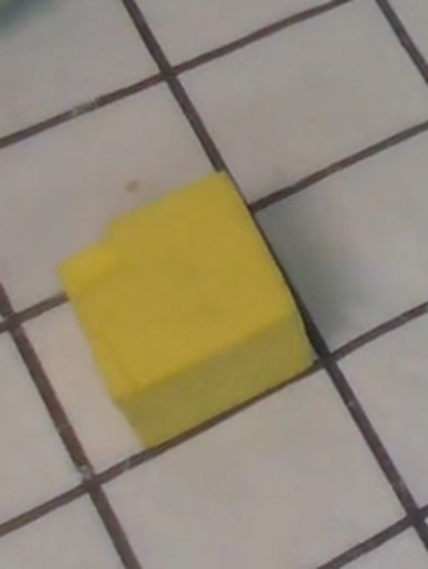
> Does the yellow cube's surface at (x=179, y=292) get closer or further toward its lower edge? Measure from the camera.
closer
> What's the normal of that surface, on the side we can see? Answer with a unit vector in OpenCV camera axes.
(-0.07, -0.35, -0.93)
